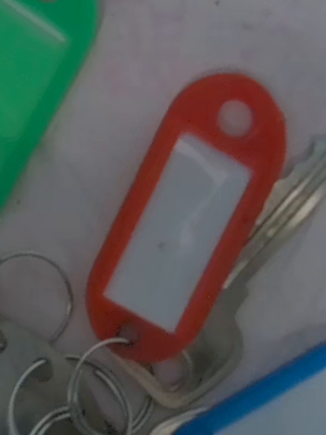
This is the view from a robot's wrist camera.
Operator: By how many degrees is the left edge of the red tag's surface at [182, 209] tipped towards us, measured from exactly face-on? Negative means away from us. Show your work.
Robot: Normal (right, down, forward): [0.09, -0.08, -0.99]
Result: 7
